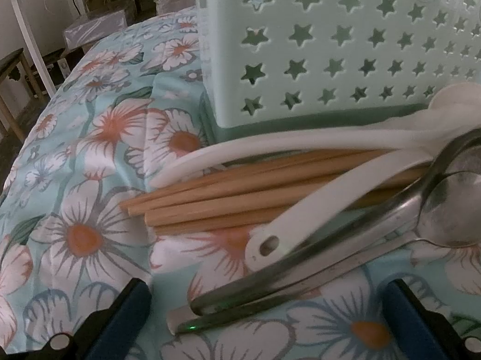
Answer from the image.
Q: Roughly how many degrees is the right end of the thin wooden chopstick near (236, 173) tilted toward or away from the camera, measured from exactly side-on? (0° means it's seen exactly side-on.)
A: 8 degrees toward.
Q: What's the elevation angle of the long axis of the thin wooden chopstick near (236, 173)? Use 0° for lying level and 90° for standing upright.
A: 7 degrees.
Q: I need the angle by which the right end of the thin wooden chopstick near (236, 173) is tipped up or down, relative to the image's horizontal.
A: 13 degrees up.
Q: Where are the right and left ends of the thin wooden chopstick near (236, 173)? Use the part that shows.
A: (355, 147) and (119, 203)
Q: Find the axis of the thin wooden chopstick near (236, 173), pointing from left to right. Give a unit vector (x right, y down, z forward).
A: [0.97, -0.23, -0.11]
